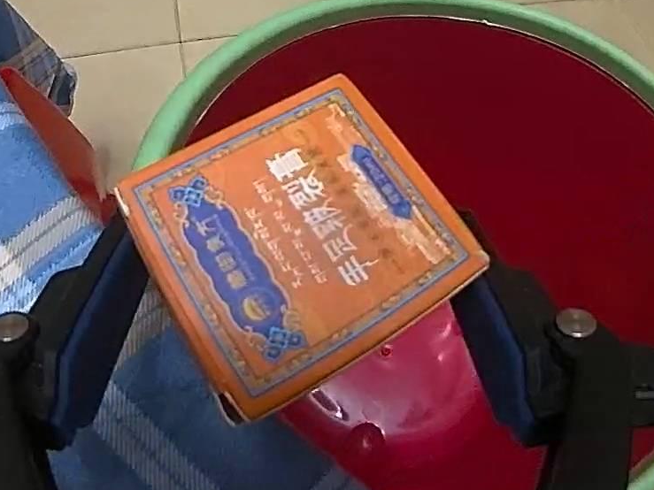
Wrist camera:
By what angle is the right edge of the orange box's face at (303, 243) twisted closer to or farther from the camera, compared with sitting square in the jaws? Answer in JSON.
{"direction": "farther", "degrees": 4}
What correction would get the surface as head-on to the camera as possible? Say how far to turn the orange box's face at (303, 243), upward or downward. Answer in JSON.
{"turn": "down", "degrees": 16}
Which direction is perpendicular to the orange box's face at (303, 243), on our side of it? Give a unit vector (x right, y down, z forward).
x=0.12, y=-0.27, z=-0.96
